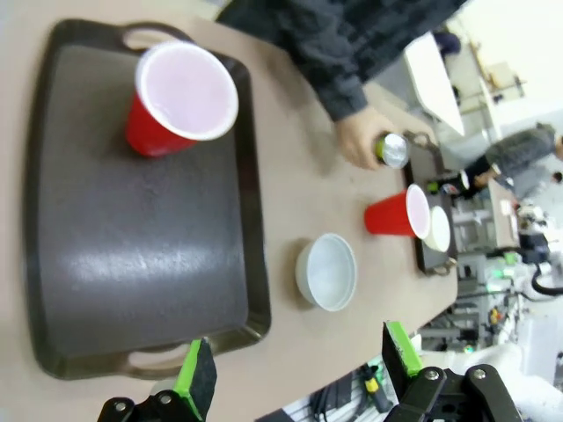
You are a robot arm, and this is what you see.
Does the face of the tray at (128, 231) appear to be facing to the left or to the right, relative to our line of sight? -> Right
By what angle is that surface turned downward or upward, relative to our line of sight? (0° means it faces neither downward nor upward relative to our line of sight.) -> Up by 6°
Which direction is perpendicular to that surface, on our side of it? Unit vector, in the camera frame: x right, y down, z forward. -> [0.67, -0.15, -0.73]
